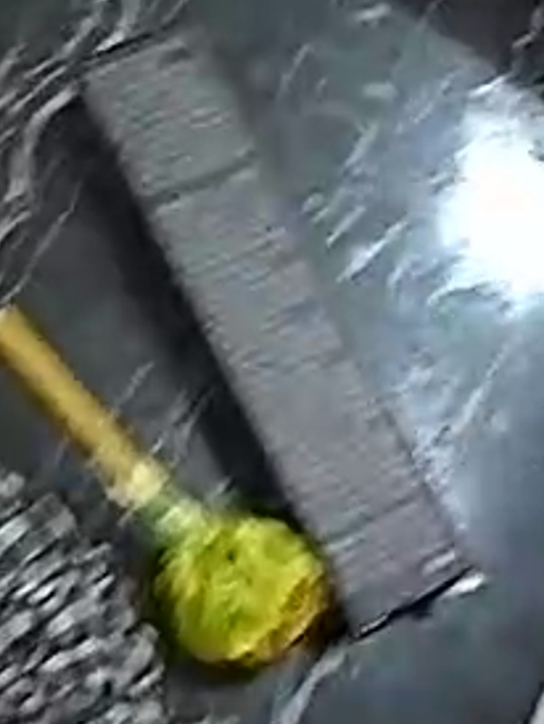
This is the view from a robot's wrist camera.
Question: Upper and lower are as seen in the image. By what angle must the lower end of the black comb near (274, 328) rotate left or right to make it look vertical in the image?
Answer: turn it left by 26 deg

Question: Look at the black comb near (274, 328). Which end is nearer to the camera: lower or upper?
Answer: the lower end

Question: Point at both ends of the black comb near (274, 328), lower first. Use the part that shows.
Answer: (410, 615) and (136, 41)

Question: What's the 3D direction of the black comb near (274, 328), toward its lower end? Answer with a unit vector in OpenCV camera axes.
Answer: [0.42, 0.89, -0.17]

